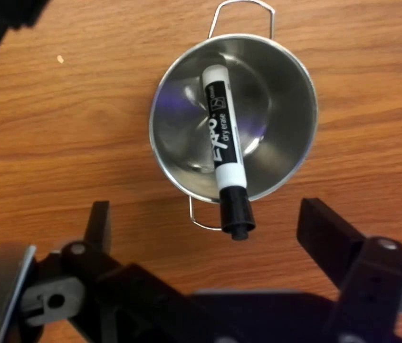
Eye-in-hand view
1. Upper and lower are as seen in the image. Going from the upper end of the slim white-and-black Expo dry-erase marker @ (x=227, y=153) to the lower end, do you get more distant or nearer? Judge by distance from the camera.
Nearer
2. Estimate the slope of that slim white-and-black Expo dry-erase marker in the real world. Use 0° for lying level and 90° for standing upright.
38 degrees
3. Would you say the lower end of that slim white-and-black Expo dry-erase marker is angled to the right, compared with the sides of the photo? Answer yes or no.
Yes
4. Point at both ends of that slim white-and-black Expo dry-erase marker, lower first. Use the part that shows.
(x=241, y=240) and (x=213, y=64)
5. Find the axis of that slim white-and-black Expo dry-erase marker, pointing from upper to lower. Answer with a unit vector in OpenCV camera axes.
(0.11, 0.92, -0.38)
